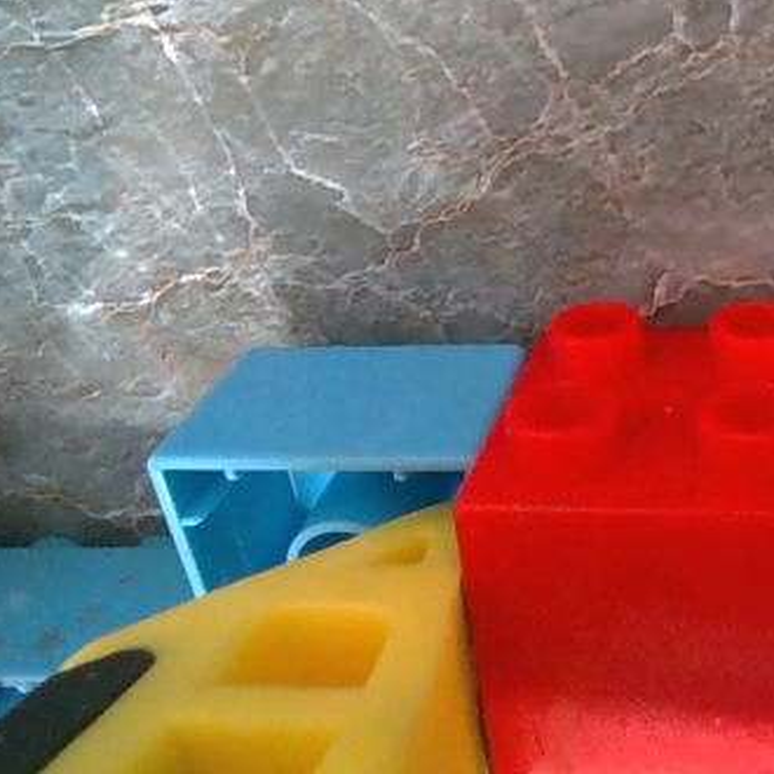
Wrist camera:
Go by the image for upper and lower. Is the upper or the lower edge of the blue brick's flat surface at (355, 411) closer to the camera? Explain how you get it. Normal (right, down, forward): [-0.21, -0.80, -0.56]
Result: Lower.
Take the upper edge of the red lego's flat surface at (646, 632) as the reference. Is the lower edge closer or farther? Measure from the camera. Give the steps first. Normal (right, down, forward): [-0.33, 0.48, -0.81]
Result: Farther.
